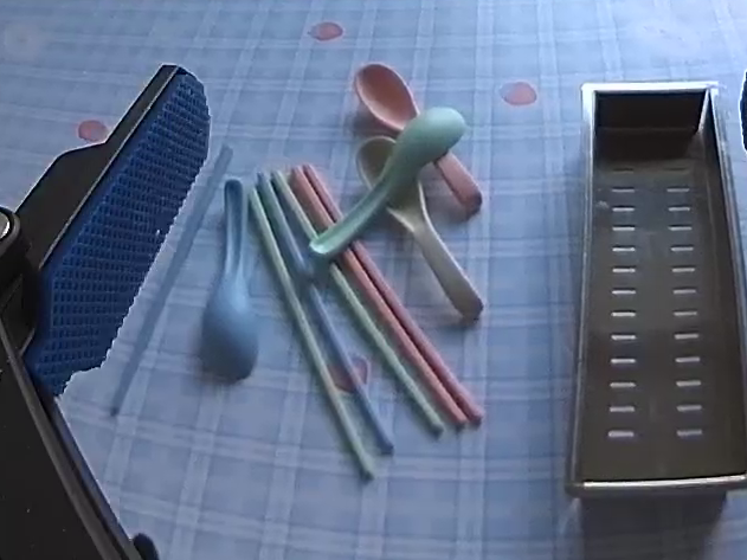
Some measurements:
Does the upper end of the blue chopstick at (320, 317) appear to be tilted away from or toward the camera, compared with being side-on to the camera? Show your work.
Ends: upper (259, 174); lower (391, 454)
Axis, lower to upper (right, down, forward): [-0.39, -0.78, 0.49]
Result: away
